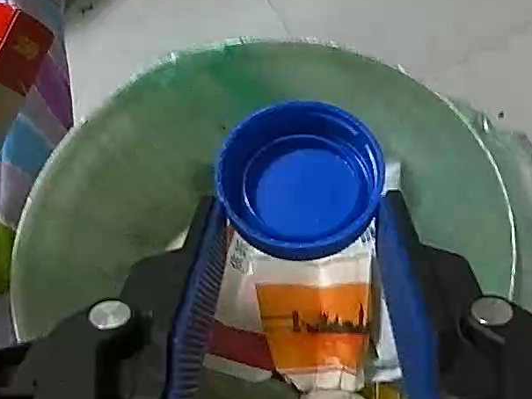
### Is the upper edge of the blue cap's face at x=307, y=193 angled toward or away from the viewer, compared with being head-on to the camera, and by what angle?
away from the viewer by 22°

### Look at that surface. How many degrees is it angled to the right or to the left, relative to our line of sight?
to the left by 4°

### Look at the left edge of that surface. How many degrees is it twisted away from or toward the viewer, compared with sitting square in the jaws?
away from the viewer by 4°

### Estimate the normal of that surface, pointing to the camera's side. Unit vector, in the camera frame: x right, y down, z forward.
x=-0.13, y=-0.36, z=-0.92

